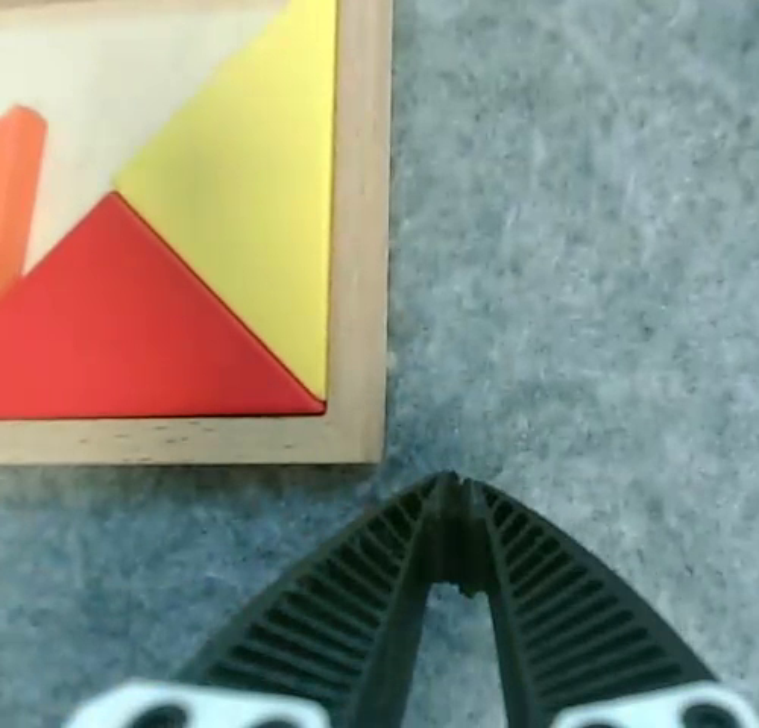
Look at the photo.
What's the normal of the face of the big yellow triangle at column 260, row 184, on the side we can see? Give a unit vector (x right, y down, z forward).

x=-0.25, y=-0.16, z=-0.95

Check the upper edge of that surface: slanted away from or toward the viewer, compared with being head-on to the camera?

away from the viewer

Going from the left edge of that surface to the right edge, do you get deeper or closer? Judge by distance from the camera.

closer

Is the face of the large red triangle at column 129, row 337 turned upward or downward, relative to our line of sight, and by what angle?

upward by 12 deg

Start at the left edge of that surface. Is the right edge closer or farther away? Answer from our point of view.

closer

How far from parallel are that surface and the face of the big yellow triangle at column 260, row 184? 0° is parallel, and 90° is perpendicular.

2 deg

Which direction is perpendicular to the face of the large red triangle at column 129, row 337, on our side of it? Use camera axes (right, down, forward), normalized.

x=-0.28, y=-0.14, z=-0.95

